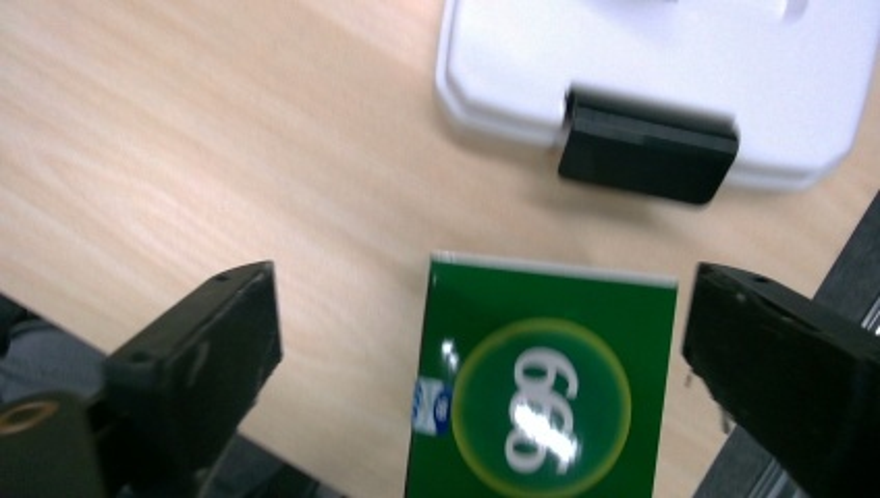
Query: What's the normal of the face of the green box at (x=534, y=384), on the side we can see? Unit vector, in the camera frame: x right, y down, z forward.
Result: [-0.01, 0.02, -1.00]
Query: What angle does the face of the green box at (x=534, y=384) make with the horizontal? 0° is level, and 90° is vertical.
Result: 1°
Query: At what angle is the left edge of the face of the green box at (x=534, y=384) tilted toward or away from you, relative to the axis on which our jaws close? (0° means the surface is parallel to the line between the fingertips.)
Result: 1° away from me
